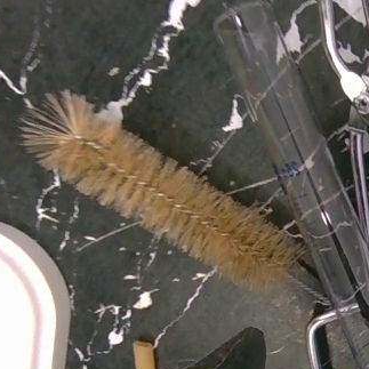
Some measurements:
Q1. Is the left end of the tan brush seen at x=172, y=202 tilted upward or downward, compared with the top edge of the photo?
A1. Up

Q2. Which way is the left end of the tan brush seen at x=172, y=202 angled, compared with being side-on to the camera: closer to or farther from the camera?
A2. Farther

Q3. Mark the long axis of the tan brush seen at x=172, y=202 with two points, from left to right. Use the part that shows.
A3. x=27, y=111 and x=289, y=276

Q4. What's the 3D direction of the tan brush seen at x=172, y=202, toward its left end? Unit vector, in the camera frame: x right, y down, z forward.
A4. x=-0.83, y=-0.54, z=0.14

